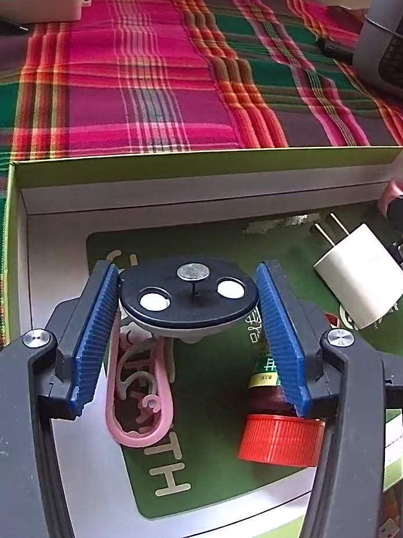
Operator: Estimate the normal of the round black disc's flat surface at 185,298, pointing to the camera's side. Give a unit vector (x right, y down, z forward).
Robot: [0.00, -0.75, -0.66]
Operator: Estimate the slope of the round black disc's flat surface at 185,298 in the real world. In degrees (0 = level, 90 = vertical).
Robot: 28°.
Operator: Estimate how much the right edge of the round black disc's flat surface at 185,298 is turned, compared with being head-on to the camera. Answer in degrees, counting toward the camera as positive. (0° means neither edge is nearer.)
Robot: 2
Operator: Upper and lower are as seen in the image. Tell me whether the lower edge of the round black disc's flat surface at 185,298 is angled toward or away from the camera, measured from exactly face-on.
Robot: Toward.
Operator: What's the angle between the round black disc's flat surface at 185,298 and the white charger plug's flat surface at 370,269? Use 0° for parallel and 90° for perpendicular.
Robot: 27°.
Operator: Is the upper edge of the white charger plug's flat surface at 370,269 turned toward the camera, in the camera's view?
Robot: No.
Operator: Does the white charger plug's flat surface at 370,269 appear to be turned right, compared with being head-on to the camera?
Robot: Yes.
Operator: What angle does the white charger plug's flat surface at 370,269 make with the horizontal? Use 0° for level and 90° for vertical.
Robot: 3°.
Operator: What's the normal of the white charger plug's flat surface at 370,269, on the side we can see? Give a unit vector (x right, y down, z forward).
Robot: [0.21, -0.40, -0.89]
